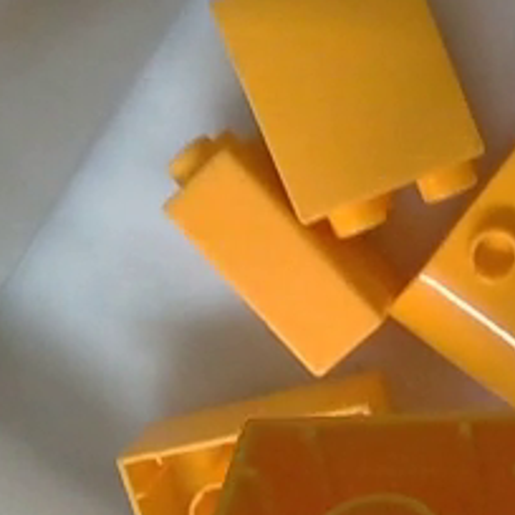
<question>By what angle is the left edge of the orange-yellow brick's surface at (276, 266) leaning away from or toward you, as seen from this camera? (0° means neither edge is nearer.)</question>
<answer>Away from me by 10 degrees.</answer>
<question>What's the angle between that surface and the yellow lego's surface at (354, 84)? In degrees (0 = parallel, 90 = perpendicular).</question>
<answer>4 degrees.</answer>
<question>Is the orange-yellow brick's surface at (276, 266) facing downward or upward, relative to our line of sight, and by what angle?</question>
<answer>Downward by 15 degrees.</answer>
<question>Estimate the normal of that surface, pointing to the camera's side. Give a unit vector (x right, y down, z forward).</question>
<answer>(-0.19, 0.24, -0.95)</answer>
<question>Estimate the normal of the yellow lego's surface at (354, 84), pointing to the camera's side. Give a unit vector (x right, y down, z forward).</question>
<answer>(-0.20, 0.18, -0.96)</answer>
